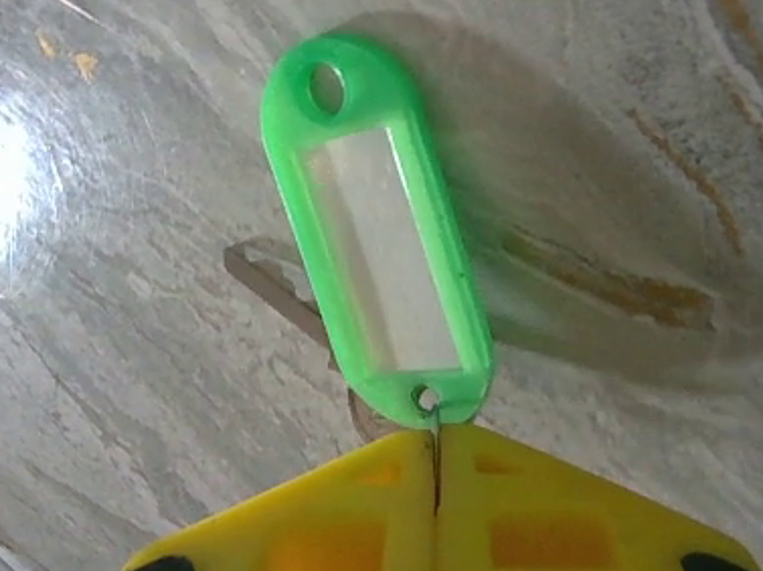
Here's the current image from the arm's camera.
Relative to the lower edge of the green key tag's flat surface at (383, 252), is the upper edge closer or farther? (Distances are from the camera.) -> closer
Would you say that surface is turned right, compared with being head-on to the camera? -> no
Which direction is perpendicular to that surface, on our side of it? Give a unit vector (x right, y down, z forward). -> [-0.44, 0.41, -0.80]
